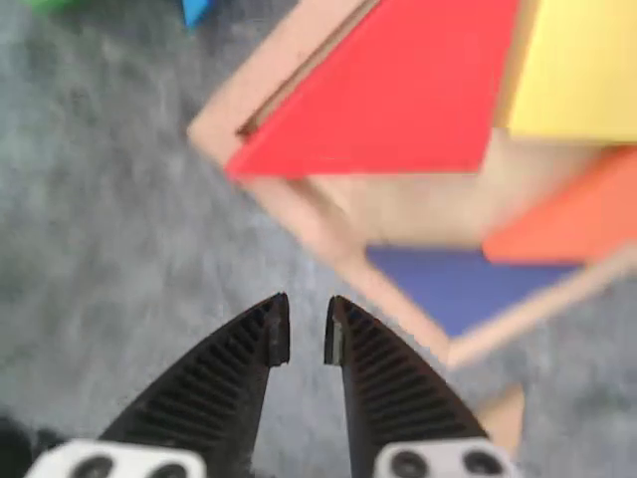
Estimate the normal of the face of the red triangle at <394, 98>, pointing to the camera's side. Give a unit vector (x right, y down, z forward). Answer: [0.00, 0.54, -0.84]
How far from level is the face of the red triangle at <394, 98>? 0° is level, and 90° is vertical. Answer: 1 degree
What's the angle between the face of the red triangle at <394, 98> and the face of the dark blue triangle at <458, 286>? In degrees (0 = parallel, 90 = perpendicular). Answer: 1 degree
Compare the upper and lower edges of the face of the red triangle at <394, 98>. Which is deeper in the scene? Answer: the lower edge
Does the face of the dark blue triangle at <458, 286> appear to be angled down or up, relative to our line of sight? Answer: down
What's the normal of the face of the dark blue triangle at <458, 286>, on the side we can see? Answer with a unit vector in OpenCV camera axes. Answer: [-0.02, 0.53, -0.84]
